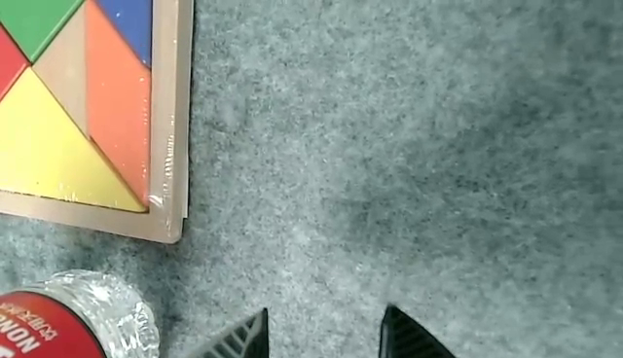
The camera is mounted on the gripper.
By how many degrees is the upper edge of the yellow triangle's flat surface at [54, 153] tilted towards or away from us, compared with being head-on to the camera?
8° towards
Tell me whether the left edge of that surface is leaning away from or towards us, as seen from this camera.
Away
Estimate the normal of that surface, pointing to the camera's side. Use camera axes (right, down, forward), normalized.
(-0.21, 0.13, -0.97)
